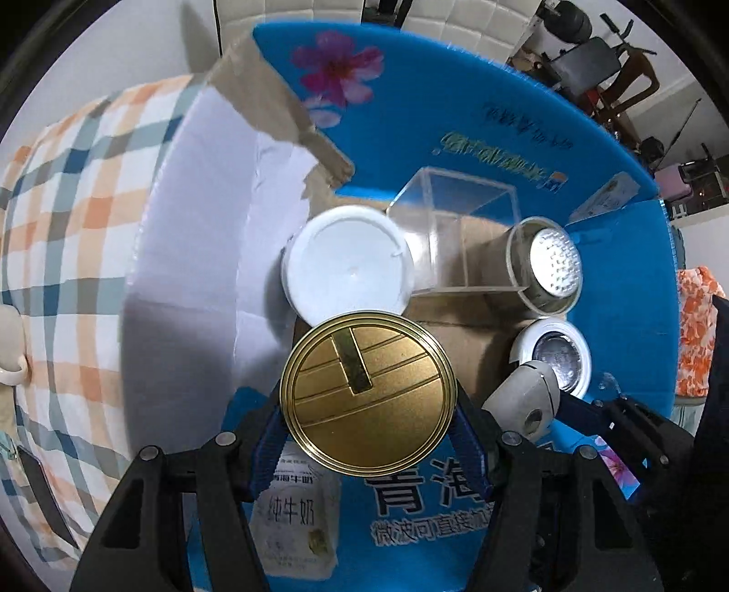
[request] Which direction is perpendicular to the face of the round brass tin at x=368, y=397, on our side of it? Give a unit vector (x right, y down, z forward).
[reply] x=0.04, y=-0.22, z=-0.98
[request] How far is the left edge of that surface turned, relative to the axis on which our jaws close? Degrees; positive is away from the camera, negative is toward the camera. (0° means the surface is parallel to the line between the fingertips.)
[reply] -2
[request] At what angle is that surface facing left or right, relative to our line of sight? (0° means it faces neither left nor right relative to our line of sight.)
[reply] right by 3 deg
